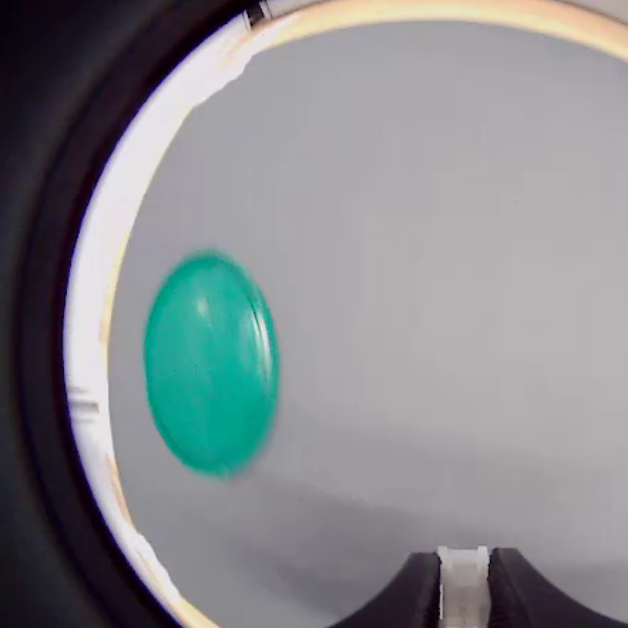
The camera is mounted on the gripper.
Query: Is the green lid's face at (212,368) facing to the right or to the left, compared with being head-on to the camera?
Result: Left.
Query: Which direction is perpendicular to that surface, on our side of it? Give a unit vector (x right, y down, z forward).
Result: (-0.35, -0.12, -0.93)
